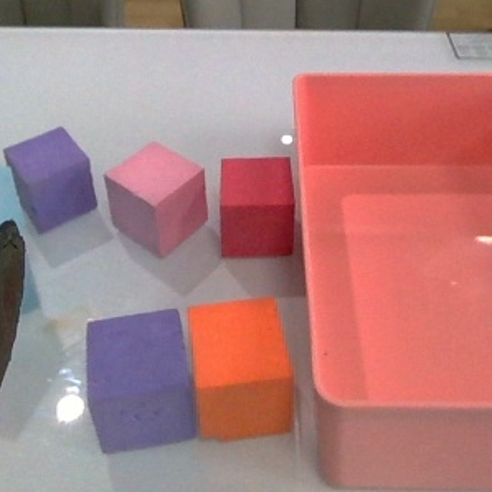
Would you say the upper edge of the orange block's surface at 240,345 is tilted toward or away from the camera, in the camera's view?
away
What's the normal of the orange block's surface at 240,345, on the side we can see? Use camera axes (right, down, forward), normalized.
x=0.00, y=-0.69, z=-0.73
